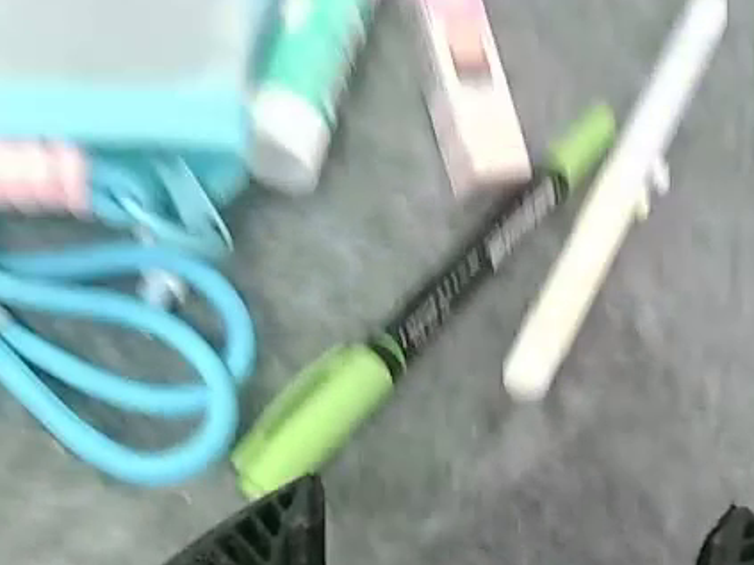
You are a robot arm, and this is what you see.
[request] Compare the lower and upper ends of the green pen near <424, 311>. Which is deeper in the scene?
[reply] the upper end
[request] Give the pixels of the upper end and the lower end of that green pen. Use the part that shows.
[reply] <617, 117> and <241, 494>
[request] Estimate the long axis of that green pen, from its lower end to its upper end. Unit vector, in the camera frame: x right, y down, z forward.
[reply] (0.65, -0.61, 0.46)
